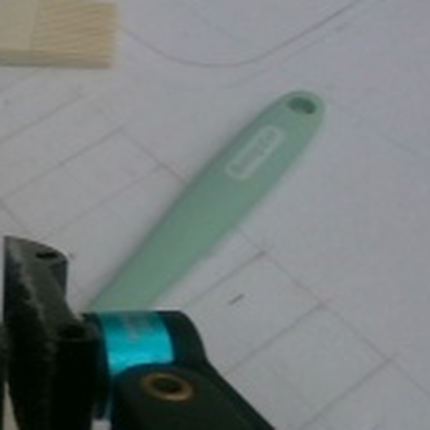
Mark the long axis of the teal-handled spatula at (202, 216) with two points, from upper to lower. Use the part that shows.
(315, 97) and (103, 319)
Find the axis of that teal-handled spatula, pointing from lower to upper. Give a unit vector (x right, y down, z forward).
[0.53, -0.61, 0.59]
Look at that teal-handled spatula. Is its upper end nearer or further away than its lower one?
further away
